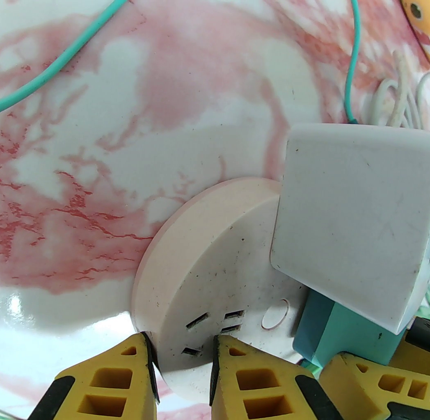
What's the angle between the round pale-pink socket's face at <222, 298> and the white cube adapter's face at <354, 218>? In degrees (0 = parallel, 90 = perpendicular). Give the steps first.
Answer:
Normal (right, down, forward): x=0.50, y=0.24, z=-0.83
Other normal: x=-0.81, y=0.05, z=-0.59
Result: 84 deg
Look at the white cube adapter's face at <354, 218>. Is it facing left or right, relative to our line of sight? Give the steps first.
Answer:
Normal (right, down, forward): x=-0.81, y=0.05, z=-0.59
Result: left
